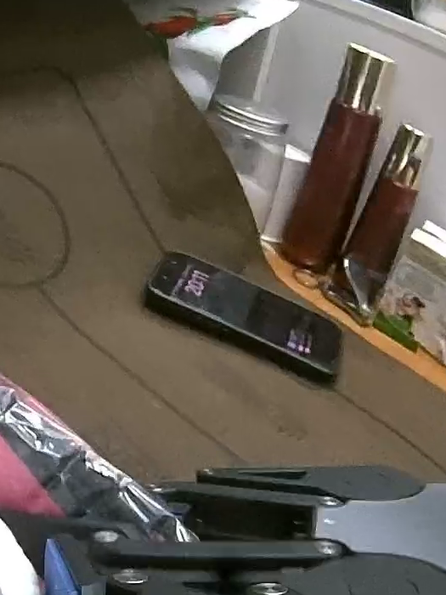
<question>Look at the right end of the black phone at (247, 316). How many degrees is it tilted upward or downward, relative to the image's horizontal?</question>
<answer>Down by 25 degrees</answer>
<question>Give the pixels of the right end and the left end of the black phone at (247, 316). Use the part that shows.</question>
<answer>(343, 362) and (149, 273)</answer>
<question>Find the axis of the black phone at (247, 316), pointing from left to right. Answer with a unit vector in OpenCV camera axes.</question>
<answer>(0.92, 0.39, -0.01)</answer>
